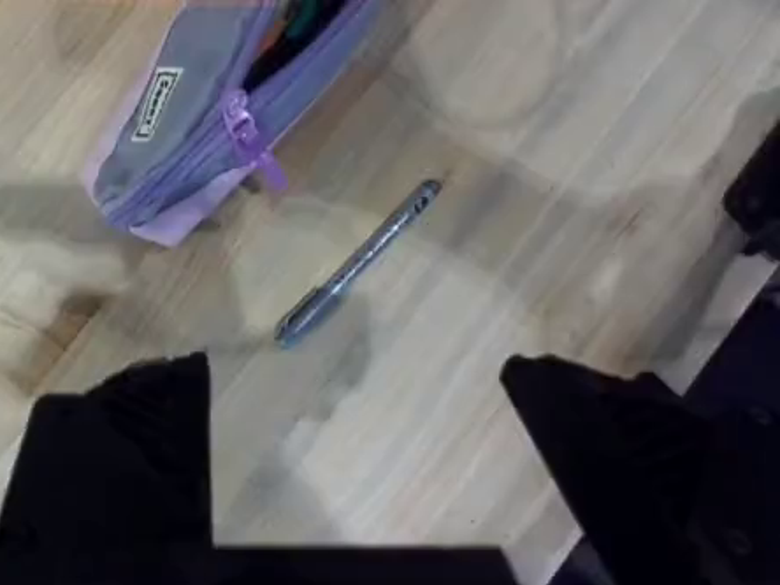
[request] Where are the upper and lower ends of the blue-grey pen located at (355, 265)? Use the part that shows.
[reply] (436, 180) and (280, 345)
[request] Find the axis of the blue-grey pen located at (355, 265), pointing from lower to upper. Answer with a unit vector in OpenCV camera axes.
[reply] [0.64, -0.71, 0.28]
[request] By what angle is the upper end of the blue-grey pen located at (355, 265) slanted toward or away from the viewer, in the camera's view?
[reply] 17° away from the viewer
